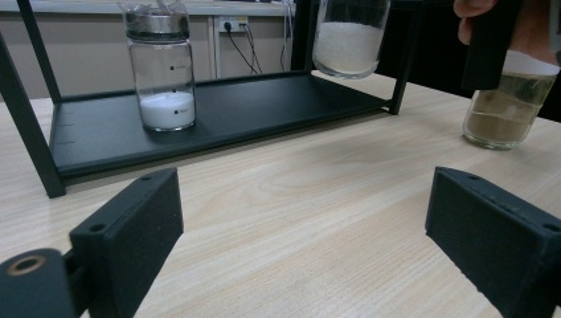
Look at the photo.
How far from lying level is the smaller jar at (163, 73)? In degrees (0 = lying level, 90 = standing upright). 88 deg
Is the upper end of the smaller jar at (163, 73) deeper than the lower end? No
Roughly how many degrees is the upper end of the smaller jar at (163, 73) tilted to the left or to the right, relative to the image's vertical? Left by 7 deg
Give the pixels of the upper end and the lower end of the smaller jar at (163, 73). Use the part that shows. (155, 9) and (170, 130)
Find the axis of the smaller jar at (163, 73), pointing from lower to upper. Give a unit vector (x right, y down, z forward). (0.06, -0.89, -0.45)
